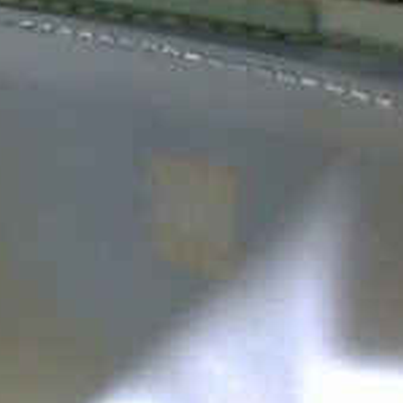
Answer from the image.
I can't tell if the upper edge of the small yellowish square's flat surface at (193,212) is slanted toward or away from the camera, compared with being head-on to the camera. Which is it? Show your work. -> Normal (right, down, forward): x=-0.50, y=0.36, z=-0.79
Result: Toward
